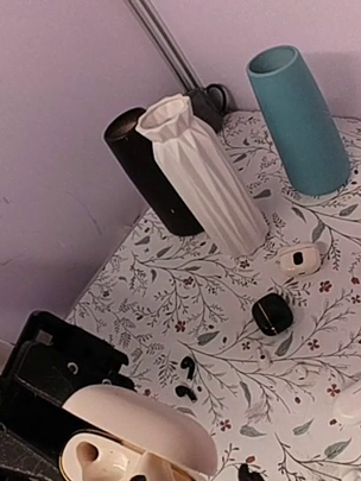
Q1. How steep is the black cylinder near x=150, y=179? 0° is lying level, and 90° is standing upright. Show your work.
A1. Ends: upper x=109, y=121; lower x=190, y=238
Axis, lower to upper (right, down, forward): [-0.46, -0.64, -0.62]
Up: [-0.48, -0.59, -0.64]
Result: 86 degrees

